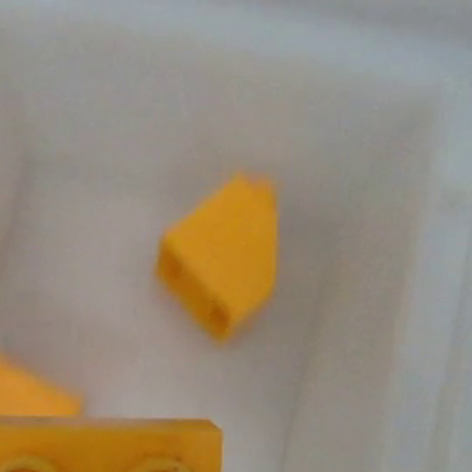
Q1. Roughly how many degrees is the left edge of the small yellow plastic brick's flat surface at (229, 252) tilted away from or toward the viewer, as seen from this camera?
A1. Toward by 9°

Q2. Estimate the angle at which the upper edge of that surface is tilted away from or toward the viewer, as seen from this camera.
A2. Away by 24°

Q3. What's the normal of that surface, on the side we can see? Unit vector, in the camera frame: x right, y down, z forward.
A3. x=0.15, y=-0.42, z=-0.90

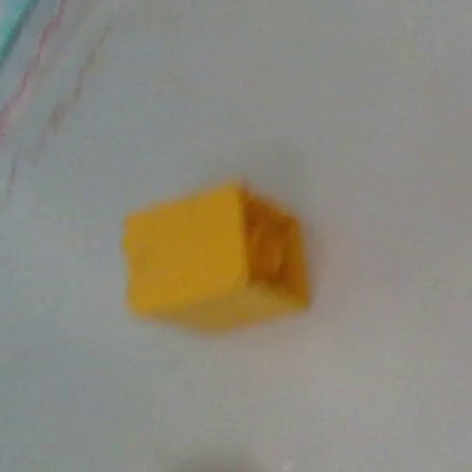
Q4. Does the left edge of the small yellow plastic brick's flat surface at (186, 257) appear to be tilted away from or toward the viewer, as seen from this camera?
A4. Away

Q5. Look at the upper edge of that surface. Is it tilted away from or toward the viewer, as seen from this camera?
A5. Away

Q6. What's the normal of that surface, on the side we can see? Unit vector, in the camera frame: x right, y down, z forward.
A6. x=-0.59, y=-0.28, z=-0.75

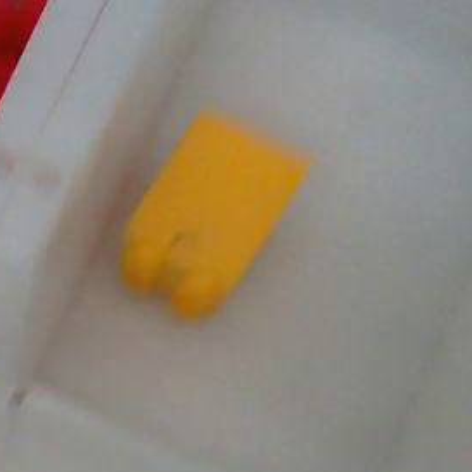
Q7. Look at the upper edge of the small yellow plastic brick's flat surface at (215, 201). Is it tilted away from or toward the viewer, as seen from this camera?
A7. Away

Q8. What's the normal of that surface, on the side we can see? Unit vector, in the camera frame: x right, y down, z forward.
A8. x=0.24, y=-0.32, z=-0.92

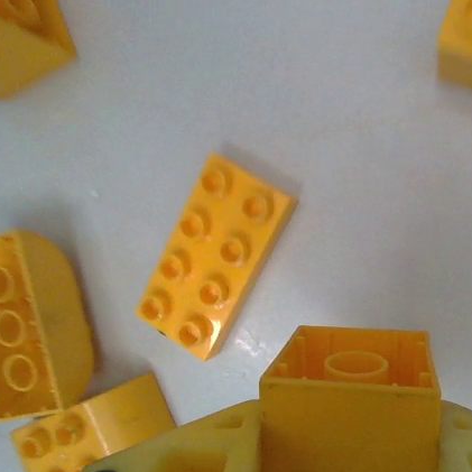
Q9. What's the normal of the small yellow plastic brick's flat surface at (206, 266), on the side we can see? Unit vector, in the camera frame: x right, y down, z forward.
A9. x=-0.42, y=0.03, z=-0.91

